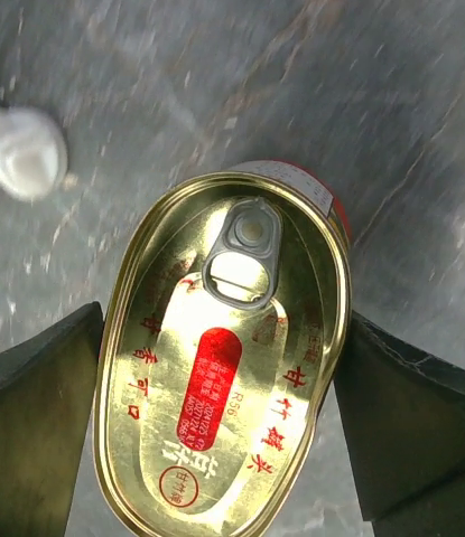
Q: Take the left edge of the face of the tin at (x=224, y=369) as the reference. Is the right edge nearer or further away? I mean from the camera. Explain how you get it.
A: Normal (right, down, forward): [-0.21, 0.13, -0.97]
Result: Nearer.
